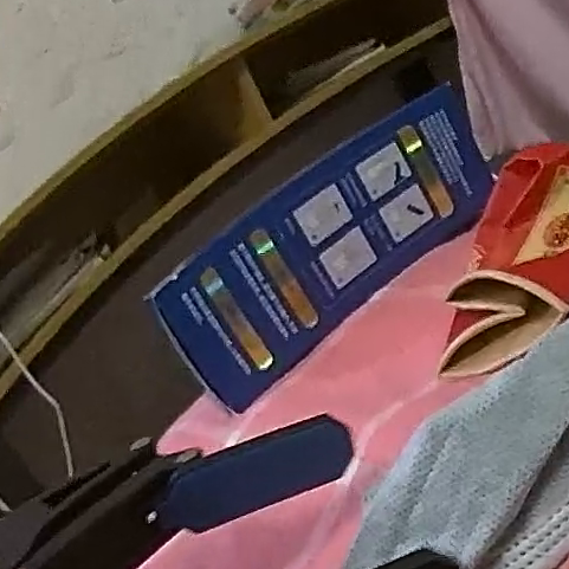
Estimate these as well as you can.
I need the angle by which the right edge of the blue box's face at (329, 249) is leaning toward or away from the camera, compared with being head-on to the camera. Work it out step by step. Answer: Normal (right, down, forward): x=0.24, y=-0.02, z=-0.97
Result: Away by 18°.
